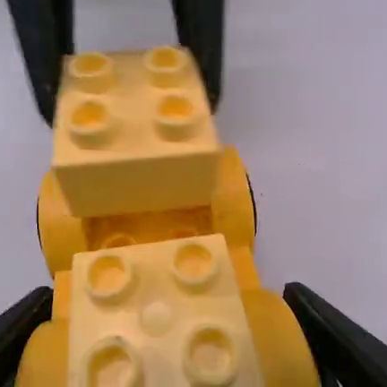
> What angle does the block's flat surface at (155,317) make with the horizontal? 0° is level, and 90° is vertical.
4°
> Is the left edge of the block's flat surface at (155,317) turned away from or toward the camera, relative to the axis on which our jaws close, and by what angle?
1° away
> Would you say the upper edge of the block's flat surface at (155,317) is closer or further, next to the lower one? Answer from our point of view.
further
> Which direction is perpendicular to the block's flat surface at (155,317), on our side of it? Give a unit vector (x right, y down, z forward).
(0.02, -0.65, -0.76)
